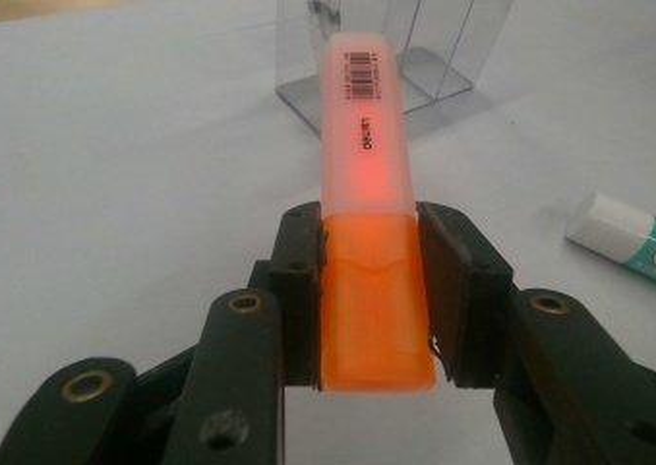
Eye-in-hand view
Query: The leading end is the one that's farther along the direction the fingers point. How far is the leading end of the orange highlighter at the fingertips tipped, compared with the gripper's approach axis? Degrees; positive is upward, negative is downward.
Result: 39
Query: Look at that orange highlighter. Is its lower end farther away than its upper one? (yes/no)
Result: No.
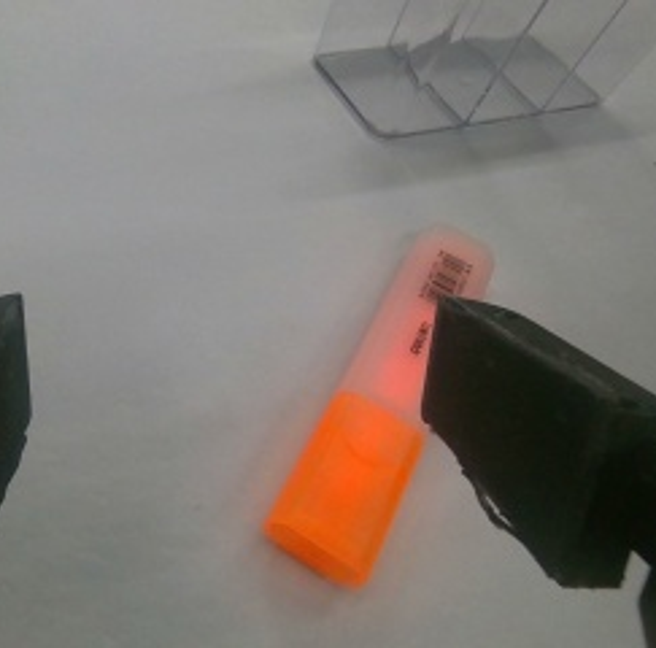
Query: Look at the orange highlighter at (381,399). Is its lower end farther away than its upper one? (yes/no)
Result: No.
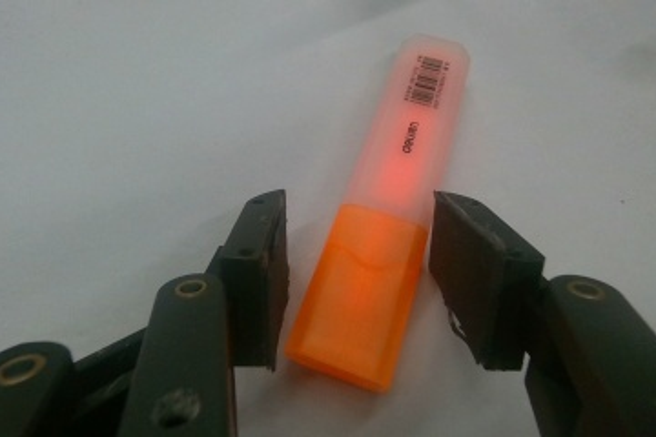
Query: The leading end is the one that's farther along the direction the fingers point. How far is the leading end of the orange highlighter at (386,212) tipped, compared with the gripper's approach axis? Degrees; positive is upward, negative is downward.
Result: 42
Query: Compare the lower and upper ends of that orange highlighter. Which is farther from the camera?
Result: Upper.
